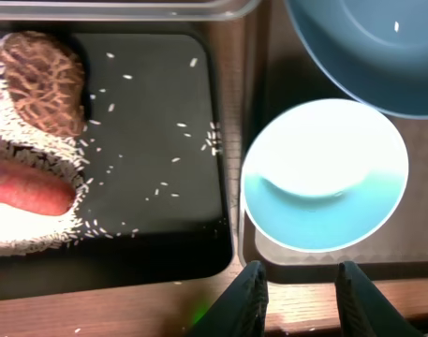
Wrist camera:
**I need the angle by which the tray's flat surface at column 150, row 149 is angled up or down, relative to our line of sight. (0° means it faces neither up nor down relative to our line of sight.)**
22 deg down

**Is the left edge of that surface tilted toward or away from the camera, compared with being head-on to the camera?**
away from the camera

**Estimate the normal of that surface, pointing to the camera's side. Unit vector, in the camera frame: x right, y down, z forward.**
x=-0.08, y=0.42, z=-0.91

